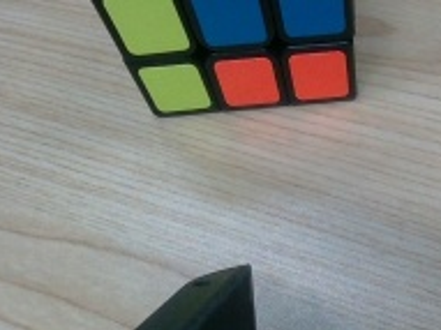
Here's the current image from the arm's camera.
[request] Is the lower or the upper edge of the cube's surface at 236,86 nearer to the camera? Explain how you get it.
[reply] Normal (right, down, forward): x=-0.08, y=0.71, z=-0.70
Result: The upper edge
